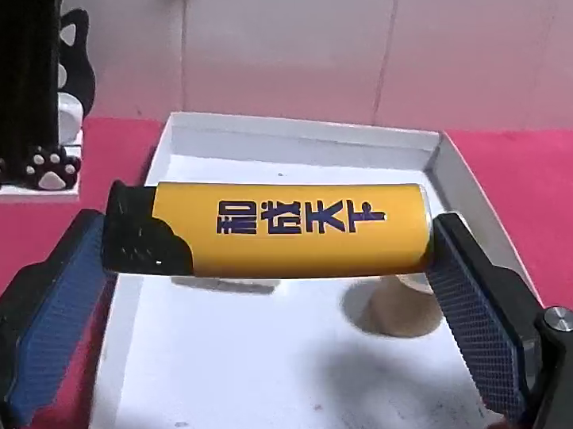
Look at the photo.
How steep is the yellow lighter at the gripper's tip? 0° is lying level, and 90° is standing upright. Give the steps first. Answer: Ends: right (429, 229); left (103, 225)
Axis, left to right (right, down, forward): (1.00, 0.01, 0.06)
Up: (0.12, -0.74, -0.66)
Result: 4°
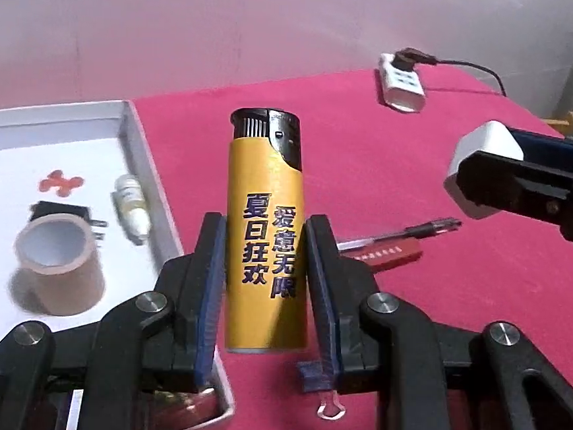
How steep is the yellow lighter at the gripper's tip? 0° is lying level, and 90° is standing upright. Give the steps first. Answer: Ends: upper (265, 107); lower (267, 353)
Axis, lower to upper (right, down, forward): (-0.02, -0.96, 0.26)
Up: (0.18, -0.70, -0.70)
Result: 29°
